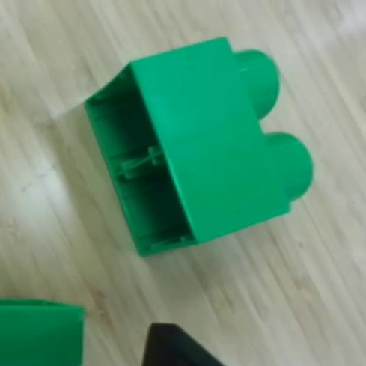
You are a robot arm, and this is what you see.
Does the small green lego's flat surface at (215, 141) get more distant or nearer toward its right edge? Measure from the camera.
more distant

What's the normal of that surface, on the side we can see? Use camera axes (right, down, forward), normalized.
(0.58, -0.21, -0.79)

